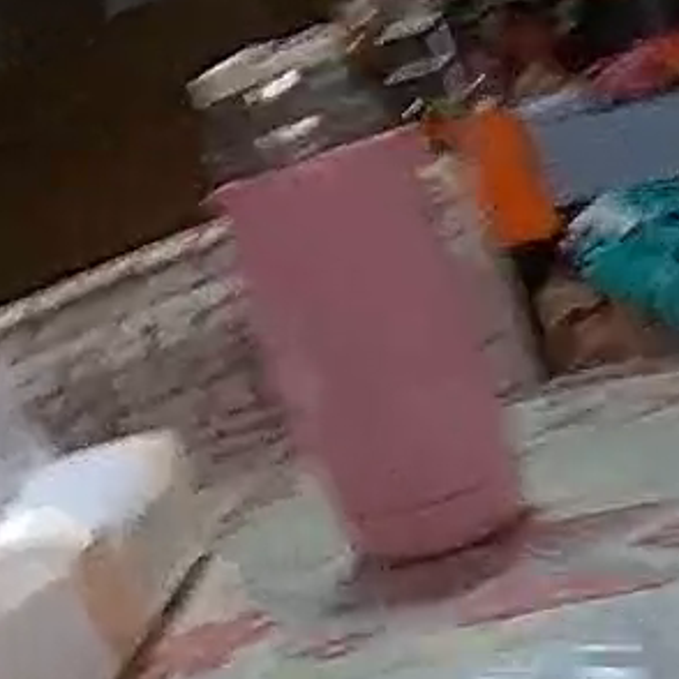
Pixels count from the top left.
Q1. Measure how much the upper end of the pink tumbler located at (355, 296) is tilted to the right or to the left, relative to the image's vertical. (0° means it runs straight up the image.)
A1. left by 19°

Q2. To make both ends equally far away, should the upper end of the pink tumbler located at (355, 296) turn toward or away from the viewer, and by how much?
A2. turn it away from the viewer by 5°

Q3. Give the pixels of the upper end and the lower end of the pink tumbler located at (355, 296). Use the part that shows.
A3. (263, 45) and (443, 553)

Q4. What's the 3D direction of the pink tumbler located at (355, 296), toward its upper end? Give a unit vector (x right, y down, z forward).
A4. (-0.32, -0.94, -0.11)

